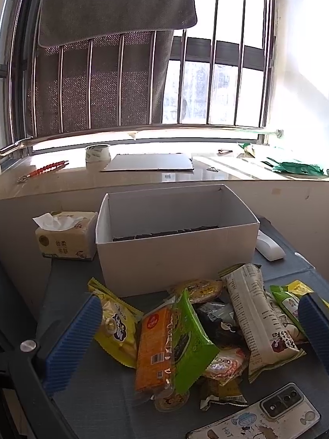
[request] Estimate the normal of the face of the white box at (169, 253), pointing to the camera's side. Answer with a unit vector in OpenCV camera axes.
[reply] [0.22, 0.45, -0.86]
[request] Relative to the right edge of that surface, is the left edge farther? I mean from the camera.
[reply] no
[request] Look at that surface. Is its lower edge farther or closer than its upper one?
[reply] farther
